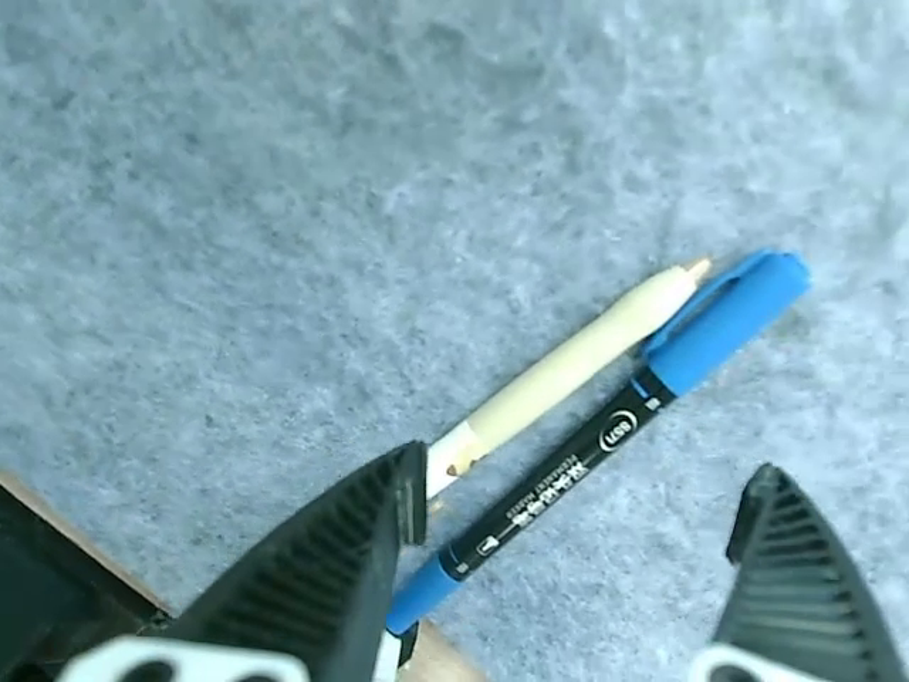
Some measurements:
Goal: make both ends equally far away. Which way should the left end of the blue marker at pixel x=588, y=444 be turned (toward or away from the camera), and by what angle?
Turn it toward the camera by 14°.
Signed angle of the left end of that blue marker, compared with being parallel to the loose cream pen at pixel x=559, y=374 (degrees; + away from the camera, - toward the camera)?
3
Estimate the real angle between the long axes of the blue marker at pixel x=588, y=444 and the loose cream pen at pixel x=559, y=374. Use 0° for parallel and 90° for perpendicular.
6°.
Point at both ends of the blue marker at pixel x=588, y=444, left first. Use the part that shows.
x=387, y=628 and x=796, y=256
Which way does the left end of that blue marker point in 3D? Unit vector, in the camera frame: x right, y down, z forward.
[-0.67, 0.70, 0.25]
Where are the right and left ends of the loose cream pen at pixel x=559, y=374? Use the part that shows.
x=708, y=258 and x=417, y=484
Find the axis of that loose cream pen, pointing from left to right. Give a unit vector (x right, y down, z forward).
[0.75, -0.62, -0.21]
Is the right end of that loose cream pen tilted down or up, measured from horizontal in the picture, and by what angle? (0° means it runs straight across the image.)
Up by 38°.
